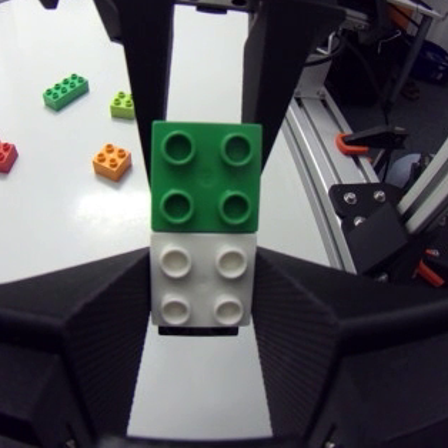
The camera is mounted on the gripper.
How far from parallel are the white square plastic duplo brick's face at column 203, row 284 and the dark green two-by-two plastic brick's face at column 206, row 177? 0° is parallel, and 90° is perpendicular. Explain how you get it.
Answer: Normal (right, down, forward): x=0.08, y=0.17, z=-0.98
Other normal: x=0.10, y=0.12, z=-0.99
Result: 3 degrees
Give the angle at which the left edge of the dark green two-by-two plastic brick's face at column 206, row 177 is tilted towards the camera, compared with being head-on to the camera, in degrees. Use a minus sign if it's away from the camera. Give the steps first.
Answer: Normal (right, down, forward): x=0.10, y=0.12, z=-0.99
Result: 2
